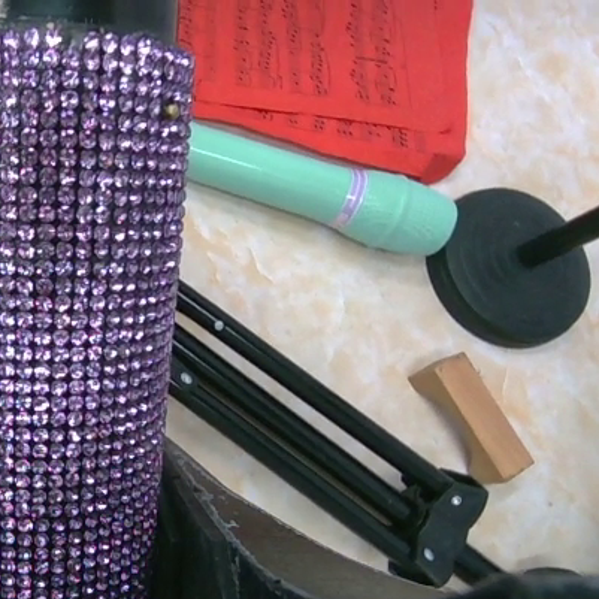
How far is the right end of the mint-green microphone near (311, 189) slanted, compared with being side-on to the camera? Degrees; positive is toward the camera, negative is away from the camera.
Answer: -12
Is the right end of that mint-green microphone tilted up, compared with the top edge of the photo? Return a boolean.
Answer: false
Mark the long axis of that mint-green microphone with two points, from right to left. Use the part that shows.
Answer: (450, 235) and (185, 146)
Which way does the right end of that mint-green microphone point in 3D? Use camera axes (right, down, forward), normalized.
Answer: x=0.91, y=0.34, z=0.25
